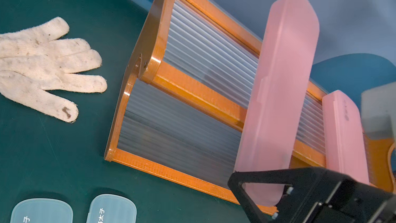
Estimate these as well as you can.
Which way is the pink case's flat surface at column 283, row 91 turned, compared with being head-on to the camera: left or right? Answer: Right
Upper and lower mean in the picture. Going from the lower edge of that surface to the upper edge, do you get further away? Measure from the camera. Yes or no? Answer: Yes
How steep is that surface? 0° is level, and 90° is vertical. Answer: 15°
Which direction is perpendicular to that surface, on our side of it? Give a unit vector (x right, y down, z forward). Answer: [0.59, -0.21, -0.78]
